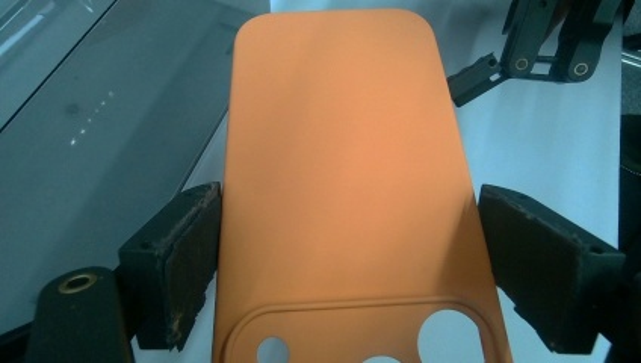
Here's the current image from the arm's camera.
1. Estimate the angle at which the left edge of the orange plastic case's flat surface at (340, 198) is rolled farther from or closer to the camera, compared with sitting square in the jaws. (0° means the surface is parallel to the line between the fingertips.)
0 deg
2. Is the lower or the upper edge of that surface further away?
the upper edge
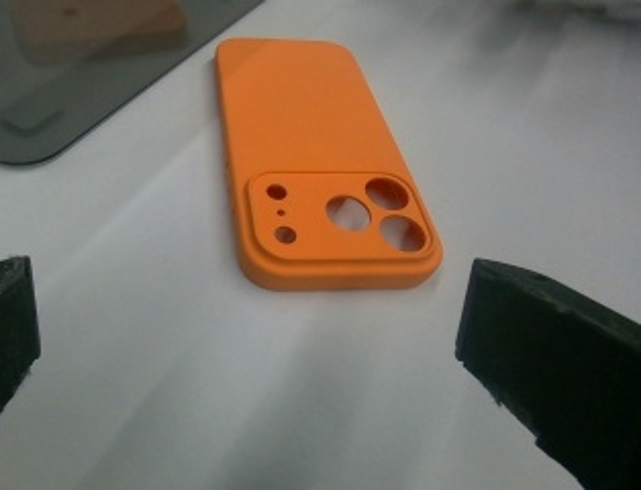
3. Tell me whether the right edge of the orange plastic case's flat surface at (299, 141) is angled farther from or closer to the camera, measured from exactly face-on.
farther from the camera
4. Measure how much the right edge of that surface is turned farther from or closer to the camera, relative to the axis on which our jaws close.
farther from the camera by 4 deg
